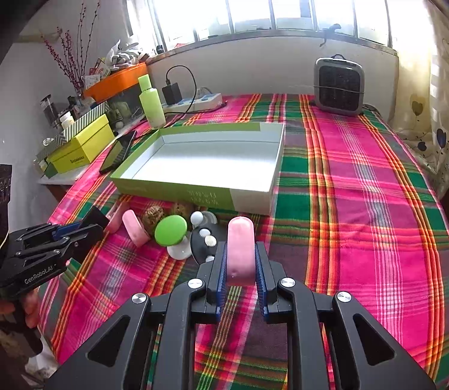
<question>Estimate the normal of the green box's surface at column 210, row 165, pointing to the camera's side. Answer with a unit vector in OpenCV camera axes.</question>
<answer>(-0.21, -0.68, -0.71)</answer>
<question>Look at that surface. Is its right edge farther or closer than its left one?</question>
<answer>Closer.</answer>
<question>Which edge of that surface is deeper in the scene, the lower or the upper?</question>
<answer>Upper.</answer>
